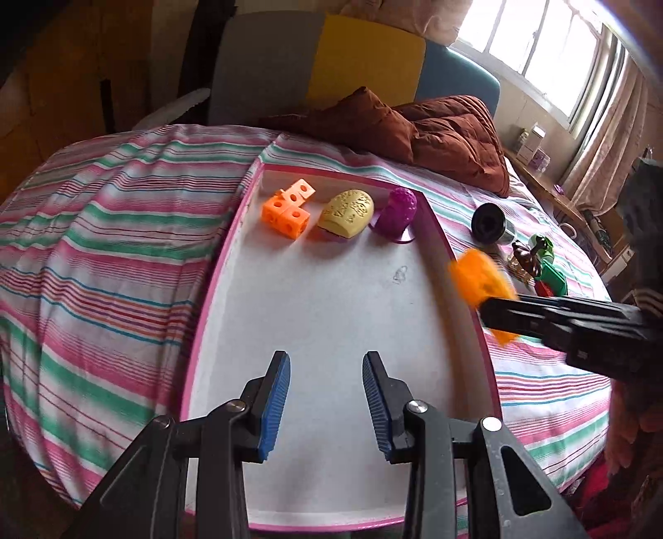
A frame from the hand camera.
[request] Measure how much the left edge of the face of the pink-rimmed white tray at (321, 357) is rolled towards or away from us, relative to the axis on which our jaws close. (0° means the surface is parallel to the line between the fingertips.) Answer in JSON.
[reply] {"direction": "towards", "degrees": 9}
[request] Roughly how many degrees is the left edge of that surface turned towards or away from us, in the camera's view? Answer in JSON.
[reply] {"direction": "towards", "degrees": 10}
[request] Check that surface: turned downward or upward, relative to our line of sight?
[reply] up
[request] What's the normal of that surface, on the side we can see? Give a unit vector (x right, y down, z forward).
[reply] x=0.20, y=-0.64, z=-0.74
